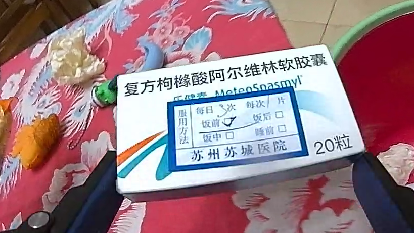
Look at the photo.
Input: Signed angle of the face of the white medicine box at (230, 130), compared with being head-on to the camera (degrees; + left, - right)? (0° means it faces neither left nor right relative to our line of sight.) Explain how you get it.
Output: Normal (right, down, forward): x=-0.11, y=-0.41, z=-0.90
Result: 3
